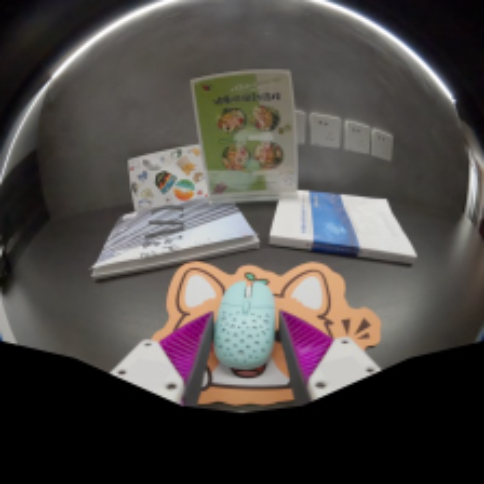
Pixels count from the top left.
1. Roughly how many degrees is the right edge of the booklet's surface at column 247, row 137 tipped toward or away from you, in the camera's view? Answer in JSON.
{"direction": "toward", "degrees": 2}
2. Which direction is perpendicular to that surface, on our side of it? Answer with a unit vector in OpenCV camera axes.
(-0.05, 0.58, -0.81)
